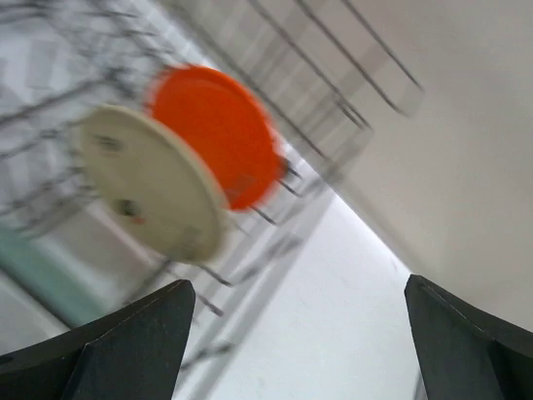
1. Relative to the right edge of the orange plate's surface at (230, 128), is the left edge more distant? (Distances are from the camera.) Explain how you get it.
Normal (right, down, forward): x=-0.43, y=0.54, z=-0.72
Result: Yes.
